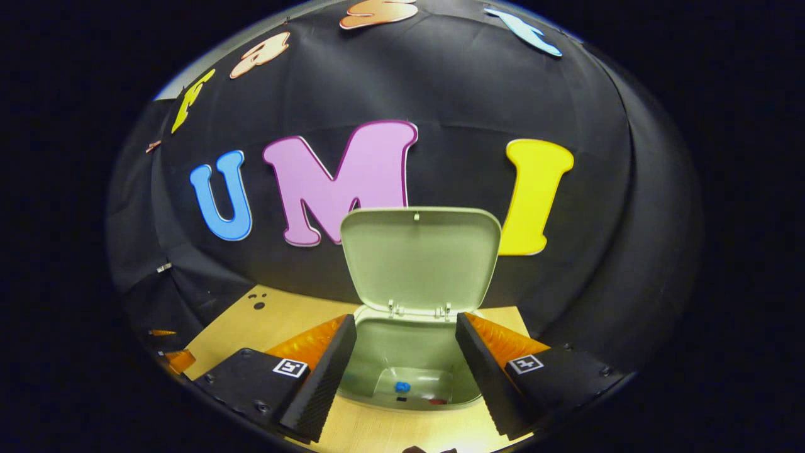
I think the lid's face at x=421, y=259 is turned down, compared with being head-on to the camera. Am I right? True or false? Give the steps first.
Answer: Normal (right, down, forward): [-0.18, 0.43, -0.89]
Result: true
